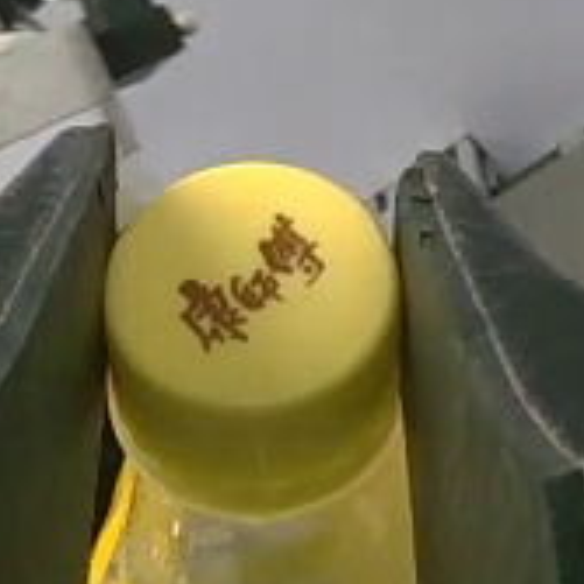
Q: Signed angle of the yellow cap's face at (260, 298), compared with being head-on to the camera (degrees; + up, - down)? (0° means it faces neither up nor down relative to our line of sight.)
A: 29
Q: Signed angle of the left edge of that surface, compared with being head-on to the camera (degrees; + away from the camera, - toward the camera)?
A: -3
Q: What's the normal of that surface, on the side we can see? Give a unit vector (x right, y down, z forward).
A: x=0.06, y=-0.48, z=-0.87
